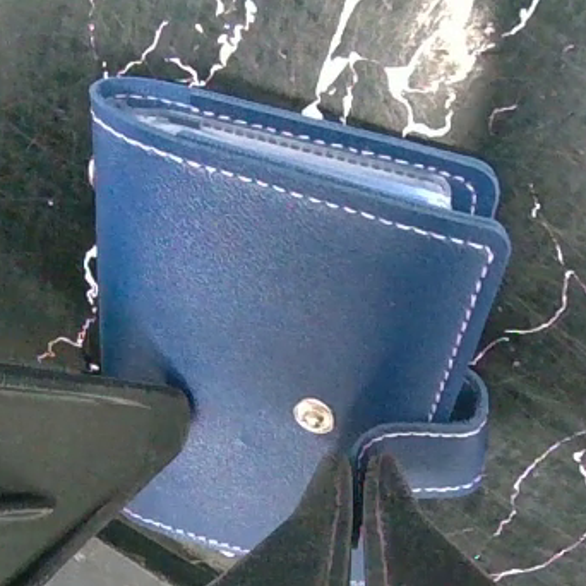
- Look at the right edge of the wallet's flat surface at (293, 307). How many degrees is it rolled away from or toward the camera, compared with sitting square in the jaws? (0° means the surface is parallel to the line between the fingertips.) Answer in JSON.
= {"direction": "toward", "degrees": 14}
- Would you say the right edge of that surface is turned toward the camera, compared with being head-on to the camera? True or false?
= True.
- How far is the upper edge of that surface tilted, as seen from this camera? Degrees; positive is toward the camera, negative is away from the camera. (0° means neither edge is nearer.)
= 34
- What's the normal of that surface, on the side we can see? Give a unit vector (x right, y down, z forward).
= [-0.31, 0.52, -0.80]
